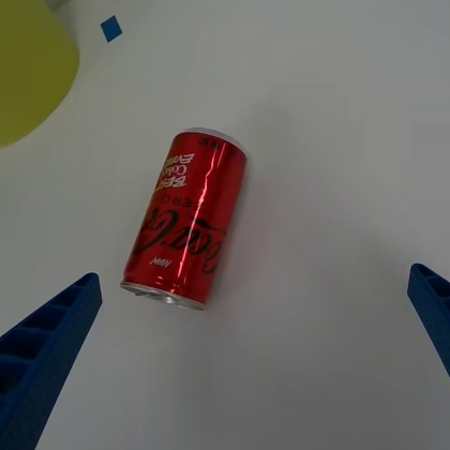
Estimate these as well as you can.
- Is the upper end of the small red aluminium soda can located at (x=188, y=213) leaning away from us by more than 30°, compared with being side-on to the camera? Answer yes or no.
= no
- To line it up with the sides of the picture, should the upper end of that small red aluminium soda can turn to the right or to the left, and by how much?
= turn it 18° to the left
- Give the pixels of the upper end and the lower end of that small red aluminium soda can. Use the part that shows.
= (x=215, y=131) and (x=160, y=300)
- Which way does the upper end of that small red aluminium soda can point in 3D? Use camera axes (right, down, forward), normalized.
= x=0.26, y=-0.92, z=0.28
